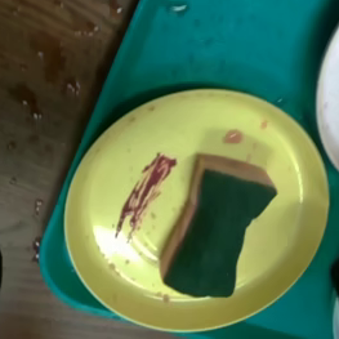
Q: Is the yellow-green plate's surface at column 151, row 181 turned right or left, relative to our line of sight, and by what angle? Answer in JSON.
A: {"direction": "right", "degrees": 4}
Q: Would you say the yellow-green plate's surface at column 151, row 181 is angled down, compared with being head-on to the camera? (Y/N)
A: Y
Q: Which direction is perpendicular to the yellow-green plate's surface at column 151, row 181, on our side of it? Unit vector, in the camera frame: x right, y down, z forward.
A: [0.10, 0.38, -0.92]
